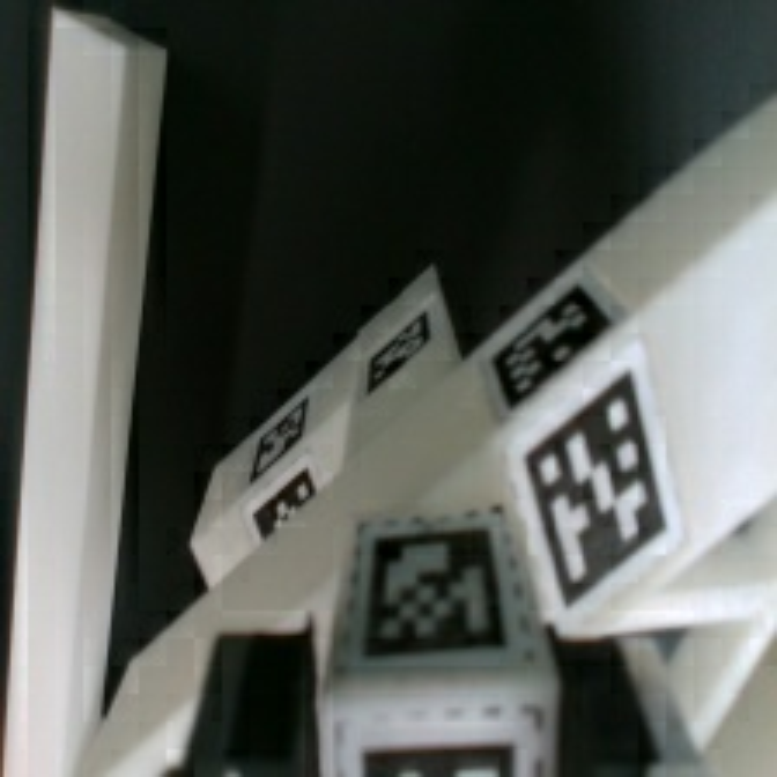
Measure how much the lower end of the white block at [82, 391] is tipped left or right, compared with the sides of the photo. 5 deg left.
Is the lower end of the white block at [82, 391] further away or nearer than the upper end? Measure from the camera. Further away.
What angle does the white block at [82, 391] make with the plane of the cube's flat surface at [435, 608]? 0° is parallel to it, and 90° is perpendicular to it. 72 deg.
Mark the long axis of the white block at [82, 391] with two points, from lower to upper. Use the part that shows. [51, 776] and [112, 26]
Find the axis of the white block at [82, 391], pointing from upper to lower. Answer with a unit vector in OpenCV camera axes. x=-0.28, y=0.92, z=0.27
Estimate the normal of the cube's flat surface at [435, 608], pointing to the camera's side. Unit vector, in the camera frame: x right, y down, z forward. x=-0.02, y=-0.94, z=-0.34
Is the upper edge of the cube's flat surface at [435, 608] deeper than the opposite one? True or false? True.
